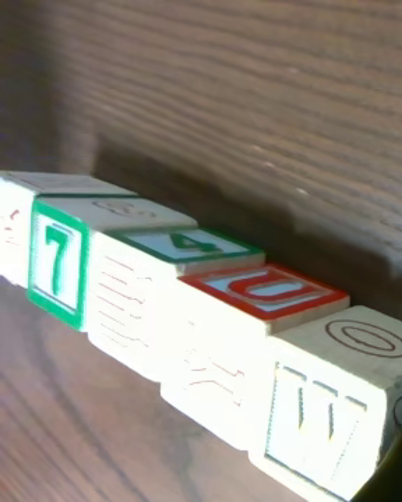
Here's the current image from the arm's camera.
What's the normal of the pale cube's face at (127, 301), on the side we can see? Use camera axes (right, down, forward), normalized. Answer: (-0.78, 0.03, -0.62)
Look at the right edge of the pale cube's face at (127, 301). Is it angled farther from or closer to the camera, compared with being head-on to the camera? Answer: closer to the camera
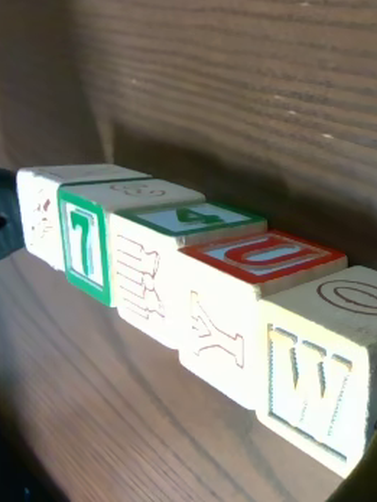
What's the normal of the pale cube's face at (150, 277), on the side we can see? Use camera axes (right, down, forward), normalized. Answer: (-0.83, 0.17, -0.53)
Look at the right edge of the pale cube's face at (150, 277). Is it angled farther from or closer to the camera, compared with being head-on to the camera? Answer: closer to the camera
